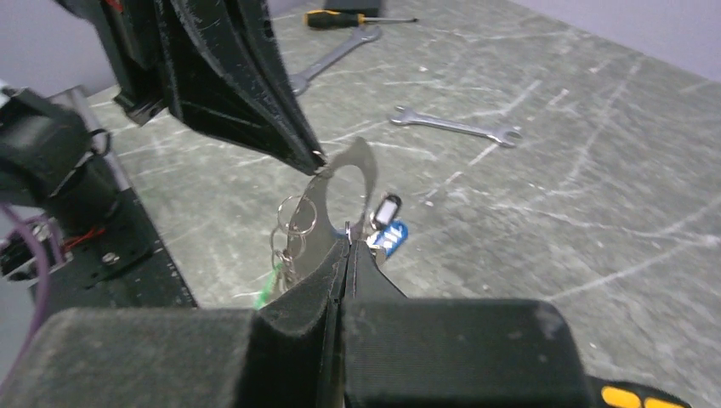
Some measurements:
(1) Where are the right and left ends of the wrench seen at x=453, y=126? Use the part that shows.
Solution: x=520, y=140 and x=389, y=112
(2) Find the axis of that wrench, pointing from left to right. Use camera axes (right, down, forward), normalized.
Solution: x=0.92, y=0.26, z=-0.30
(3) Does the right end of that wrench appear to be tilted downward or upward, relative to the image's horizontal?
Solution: Down
